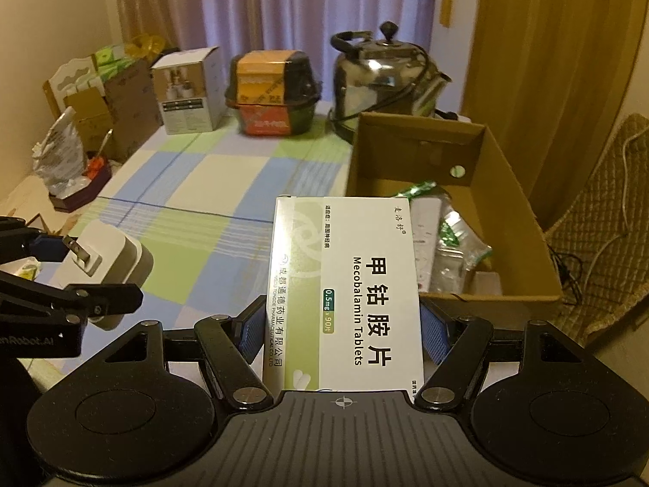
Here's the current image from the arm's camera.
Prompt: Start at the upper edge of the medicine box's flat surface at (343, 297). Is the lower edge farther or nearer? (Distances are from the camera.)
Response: Nearer

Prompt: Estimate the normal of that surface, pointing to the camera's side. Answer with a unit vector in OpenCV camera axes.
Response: (-0.03, -0.42, -0.91)

